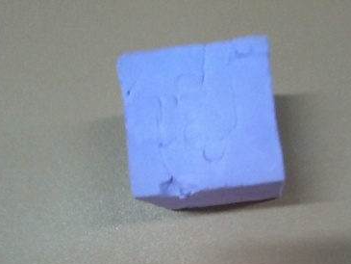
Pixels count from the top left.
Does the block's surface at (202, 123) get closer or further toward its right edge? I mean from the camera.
Closer
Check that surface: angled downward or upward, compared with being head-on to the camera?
Upward
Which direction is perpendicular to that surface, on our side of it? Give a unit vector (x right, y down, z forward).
(-0.22, -0.27, -0.94)
